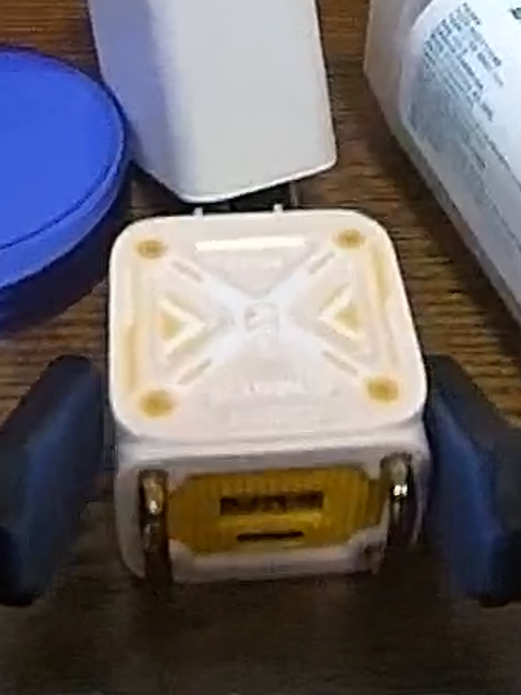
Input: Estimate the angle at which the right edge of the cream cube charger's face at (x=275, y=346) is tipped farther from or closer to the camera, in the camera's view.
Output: Farther by 1 degree.
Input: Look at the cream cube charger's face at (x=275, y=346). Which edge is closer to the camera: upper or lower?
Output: Lower.
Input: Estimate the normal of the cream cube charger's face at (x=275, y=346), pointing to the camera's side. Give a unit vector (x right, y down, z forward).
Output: (0.00, -0.64, -0.77)
